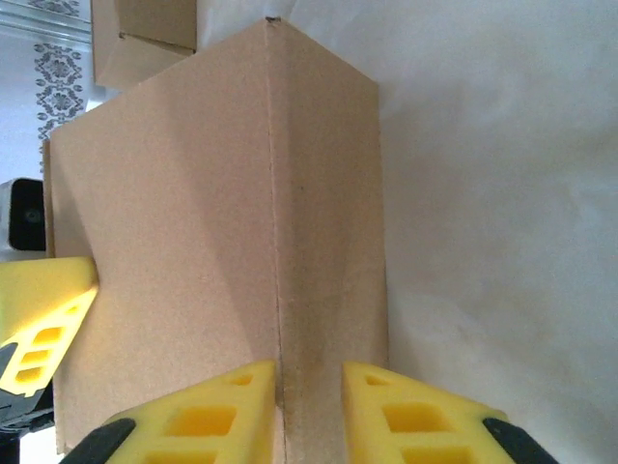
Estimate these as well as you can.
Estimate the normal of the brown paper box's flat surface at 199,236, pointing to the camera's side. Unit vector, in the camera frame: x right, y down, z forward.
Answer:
[-0.59, 0.02, -0.80]
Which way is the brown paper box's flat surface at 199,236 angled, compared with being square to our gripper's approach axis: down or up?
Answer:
up
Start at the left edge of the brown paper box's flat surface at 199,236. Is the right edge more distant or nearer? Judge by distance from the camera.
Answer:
nearer
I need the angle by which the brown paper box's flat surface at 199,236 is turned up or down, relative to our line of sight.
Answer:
2 deg down
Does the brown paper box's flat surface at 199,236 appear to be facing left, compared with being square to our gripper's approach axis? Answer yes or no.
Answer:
yes
